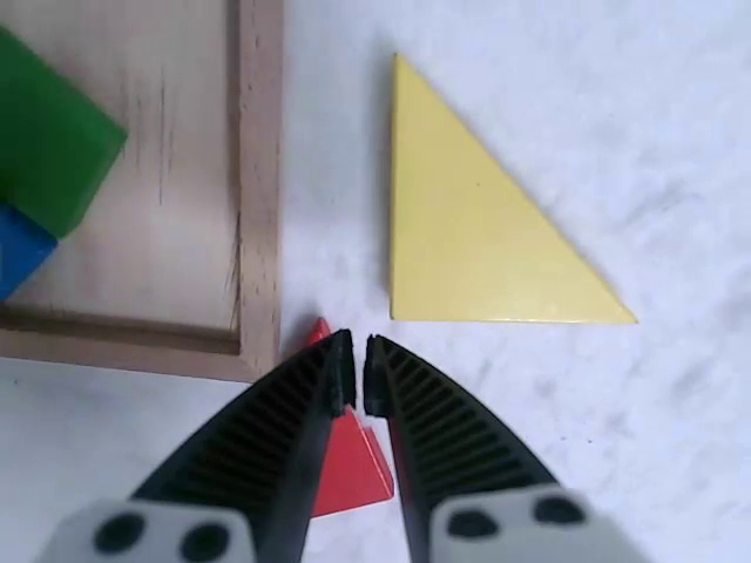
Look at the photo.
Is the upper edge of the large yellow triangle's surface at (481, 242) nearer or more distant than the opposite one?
Nearer

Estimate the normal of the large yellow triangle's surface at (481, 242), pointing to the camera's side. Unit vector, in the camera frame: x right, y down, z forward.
(-0.03, 0.36, -0.93)

